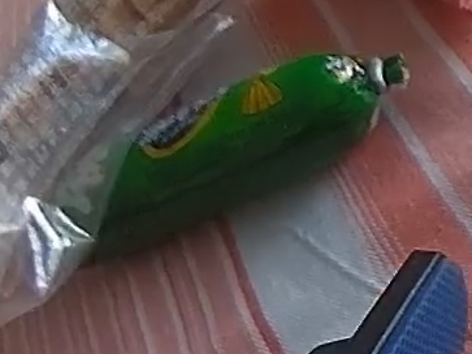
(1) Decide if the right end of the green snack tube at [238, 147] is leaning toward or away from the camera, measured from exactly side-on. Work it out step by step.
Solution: Ends: right [403, 62]; left [78, 235]
Axis, left to right (right, down, forward): [0.81, -0.41, -0.42]
Result: Toward.
